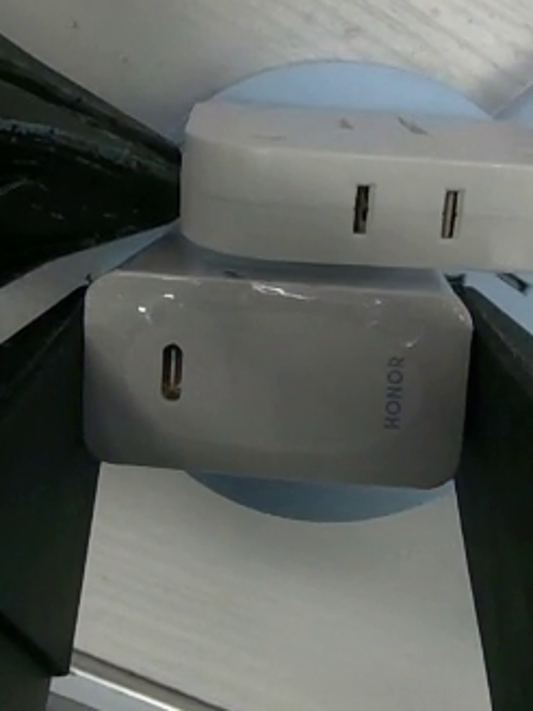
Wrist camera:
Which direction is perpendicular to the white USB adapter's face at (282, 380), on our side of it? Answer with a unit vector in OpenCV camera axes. (-0.10, 0.29, -0.95)
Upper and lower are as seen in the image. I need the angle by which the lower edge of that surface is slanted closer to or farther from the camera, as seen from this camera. 18 deg farther from the camera
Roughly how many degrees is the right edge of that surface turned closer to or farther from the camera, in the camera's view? 5 deg closer to the camera
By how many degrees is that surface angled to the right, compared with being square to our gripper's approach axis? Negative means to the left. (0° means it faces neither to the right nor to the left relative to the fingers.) -6
